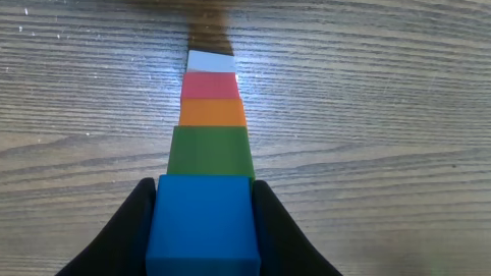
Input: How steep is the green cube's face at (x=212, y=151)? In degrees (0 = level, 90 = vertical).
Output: 84°
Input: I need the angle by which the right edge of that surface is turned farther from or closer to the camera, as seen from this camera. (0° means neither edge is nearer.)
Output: Farther by 2°
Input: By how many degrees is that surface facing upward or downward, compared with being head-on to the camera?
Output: Up by 48°
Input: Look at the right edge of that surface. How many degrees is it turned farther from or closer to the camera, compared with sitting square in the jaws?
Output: Closer by 1°
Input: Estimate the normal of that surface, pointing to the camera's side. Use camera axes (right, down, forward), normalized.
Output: x=0.08, y=-0.76, z=-0.64
